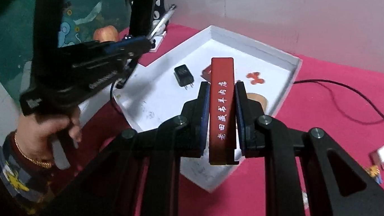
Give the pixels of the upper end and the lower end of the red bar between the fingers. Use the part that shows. (220,57) and (224,164)
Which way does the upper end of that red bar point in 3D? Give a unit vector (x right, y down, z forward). (0.05, -0.95, 0.31)
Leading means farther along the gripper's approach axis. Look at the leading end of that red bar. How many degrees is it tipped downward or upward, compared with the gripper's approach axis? Upward by 35 degrees
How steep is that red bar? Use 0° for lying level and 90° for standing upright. 14 degrees
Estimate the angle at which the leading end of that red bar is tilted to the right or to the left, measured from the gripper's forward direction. To the left by 2 degrees
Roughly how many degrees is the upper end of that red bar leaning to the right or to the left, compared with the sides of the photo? To the left by 2 degrees
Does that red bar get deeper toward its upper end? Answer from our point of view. Yes
